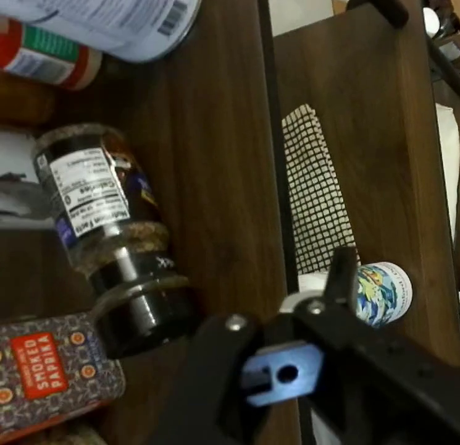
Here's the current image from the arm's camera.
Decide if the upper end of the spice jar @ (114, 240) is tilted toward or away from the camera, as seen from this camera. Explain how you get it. Ends: upper (67, 126); lower (158, 345)
Axis, lower to upper (right, down, forward): x=-0.38, y=-0.87, z=0.31
Result: away
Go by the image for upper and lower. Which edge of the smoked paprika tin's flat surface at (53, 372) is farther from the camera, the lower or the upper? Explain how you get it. Normal (right, down, forward): x=0.66, y=-0.47, z=-0.58
Result: upper
